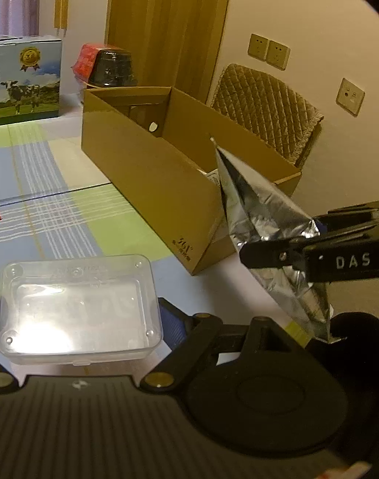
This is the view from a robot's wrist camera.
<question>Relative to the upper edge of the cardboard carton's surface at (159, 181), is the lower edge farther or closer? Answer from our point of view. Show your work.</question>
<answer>Normal (right, down, forward): (-0.71, 0.31, -0.63)
Result: farther</answer>
